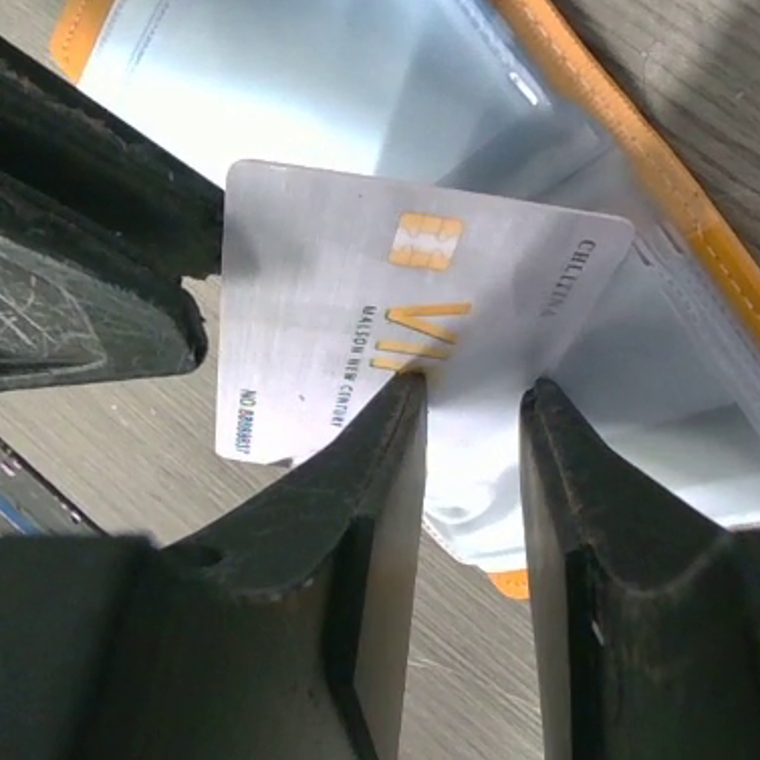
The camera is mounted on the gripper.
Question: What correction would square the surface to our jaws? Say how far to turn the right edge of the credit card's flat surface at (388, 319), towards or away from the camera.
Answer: turn it 2° towards the camera

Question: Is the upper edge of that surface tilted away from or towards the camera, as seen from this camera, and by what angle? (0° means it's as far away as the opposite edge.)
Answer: 51° towards

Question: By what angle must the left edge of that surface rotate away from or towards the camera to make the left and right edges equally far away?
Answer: turn it 2° towards the camera

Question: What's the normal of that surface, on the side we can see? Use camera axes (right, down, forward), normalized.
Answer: x=-0.03, y=0.81, z=-0.58

